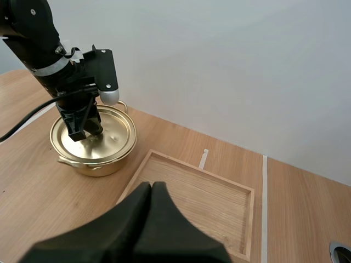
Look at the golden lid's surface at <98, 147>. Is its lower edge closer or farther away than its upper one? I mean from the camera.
Closer.

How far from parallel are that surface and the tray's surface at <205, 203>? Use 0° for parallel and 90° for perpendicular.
2°.

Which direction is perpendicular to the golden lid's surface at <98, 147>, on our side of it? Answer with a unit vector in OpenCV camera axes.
x=0.19, y=-0.73, z=-0.66

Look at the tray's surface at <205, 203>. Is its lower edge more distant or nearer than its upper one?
Nearer.

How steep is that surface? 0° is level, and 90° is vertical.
1°.

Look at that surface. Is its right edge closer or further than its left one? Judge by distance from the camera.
Further.

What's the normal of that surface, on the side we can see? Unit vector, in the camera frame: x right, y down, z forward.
x=0.17, y=-0.71, z=-0.68

